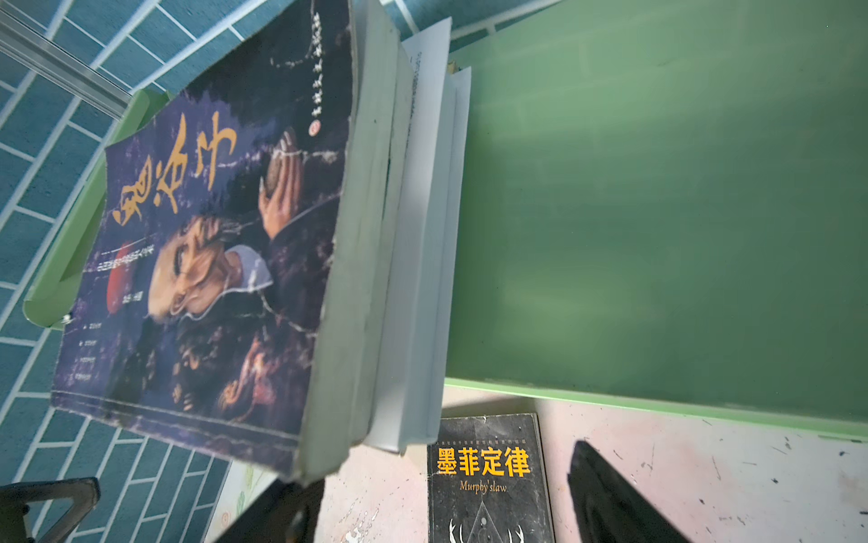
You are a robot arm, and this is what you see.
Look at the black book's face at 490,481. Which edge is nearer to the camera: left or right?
The right edge.
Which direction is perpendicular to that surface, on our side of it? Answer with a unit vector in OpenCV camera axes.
x=-0.51, y=-0.32, z=-0.80
